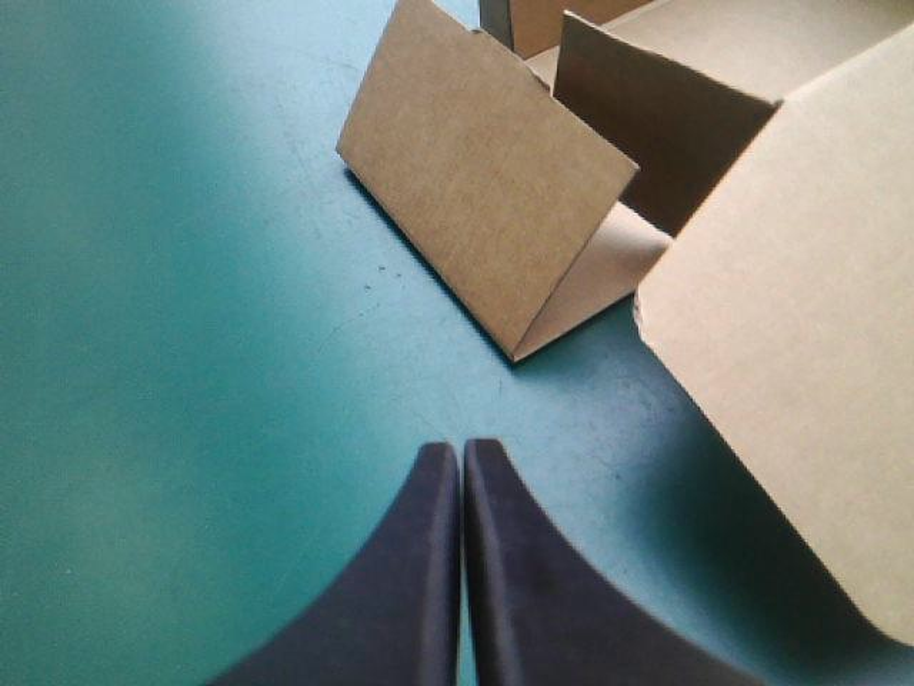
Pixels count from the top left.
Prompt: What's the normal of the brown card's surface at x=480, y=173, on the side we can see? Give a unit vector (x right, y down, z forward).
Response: [-0.73, 0.09, -0.68]

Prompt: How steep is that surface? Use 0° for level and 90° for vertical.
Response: 53°

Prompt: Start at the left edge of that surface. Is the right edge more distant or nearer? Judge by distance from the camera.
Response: nearer

